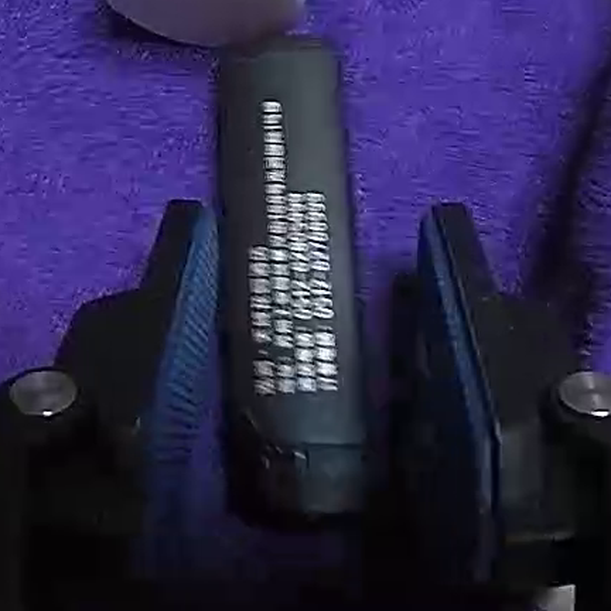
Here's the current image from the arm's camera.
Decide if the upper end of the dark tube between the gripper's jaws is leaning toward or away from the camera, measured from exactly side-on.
Away

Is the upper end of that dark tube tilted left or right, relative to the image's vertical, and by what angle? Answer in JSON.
{"direction": "left", "degrees": 4}

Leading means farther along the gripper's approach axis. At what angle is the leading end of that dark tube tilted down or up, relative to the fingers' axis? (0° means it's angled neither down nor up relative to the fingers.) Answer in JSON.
{"direction": "up", "degrees": 42}

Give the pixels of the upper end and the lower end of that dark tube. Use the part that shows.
(272, 36) and (308, 526)

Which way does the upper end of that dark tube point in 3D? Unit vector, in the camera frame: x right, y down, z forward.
(-0.08, -0.97, 0.23)

